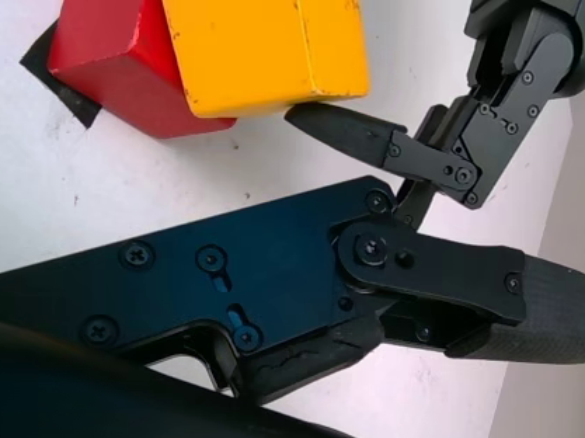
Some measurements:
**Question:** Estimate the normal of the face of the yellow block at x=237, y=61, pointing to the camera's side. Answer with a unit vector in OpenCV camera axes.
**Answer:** x=-0.46, y=0.28, z=-0.84

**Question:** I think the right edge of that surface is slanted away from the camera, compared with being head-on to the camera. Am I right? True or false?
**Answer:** false

